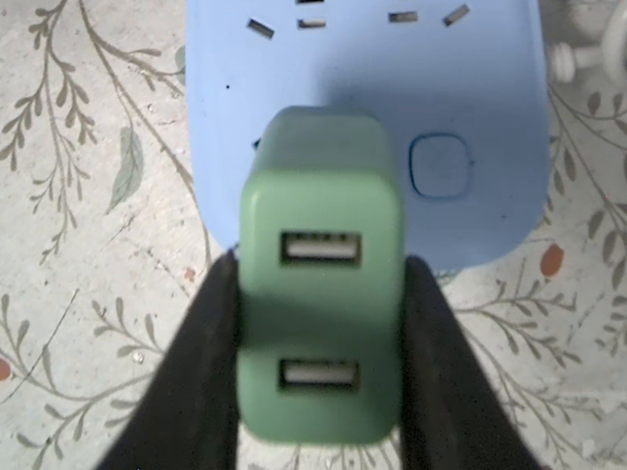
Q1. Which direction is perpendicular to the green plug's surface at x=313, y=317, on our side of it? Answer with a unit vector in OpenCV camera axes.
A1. (-0.03, 0.41, -0.91)

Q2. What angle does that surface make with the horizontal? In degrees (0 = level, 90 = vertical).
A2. 6 degrees

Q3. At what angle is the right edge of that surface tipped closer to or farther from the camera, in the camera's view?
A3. 2 degrees closer

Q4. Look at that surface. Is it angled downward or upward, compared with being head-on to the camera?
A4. down

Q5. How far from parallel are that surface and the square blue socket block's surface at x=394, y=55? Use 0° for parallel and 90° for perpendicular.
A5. 6 degrees

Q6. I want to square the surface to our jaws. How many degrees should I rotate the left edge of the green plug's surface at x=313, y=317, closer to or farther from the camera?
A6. turn it 1 degree closer to the camera

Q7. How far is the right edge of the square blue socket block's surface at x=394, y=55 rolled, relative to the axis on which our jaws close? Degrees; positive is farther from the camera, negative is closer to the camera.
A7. -5

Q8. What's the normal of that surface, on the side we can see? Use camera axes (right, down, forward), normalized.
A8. (-0.08, 0.33, -0.94)

